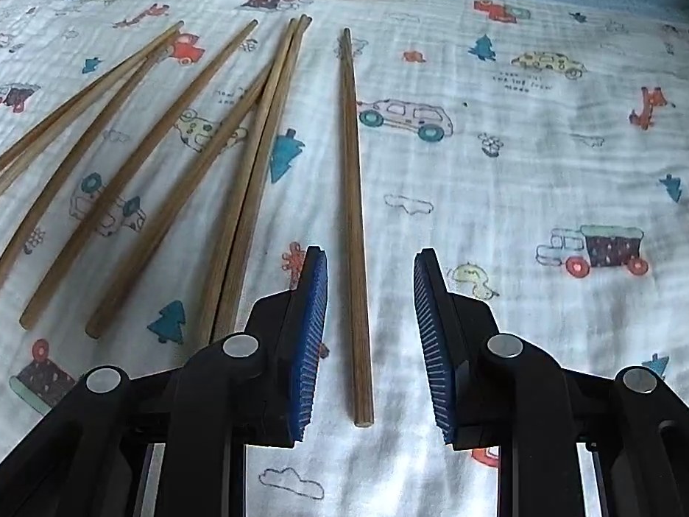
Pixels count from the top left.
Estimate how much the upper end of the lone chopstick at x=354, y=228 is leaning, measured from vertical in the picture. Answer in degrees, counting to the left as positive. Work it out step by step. Ends: upper x=345, y=28; lower x=365, y=426
Result: 3
